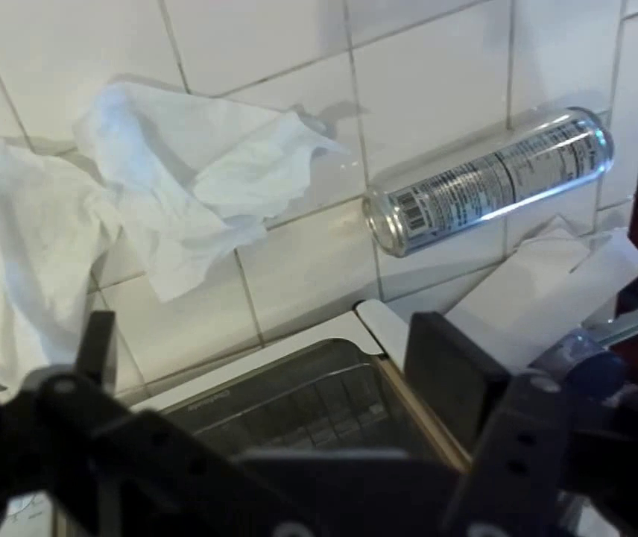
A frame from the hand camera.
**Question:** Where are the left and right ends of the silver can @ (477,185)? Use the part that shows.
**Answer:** (370,228) and (608,132)

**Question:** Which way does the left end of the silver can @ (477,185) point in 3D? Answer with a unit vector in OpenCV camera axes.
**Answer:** (-0.90, 0.38, -0.20)

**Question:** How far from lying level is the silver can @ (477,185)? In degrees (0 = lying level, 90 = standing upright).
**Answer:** 1 degree.

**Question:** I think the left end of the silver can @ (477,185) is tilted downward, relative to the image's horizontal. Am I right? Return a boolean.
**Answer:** True

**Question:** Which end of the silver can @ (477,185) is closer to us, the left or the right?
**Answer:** Left.

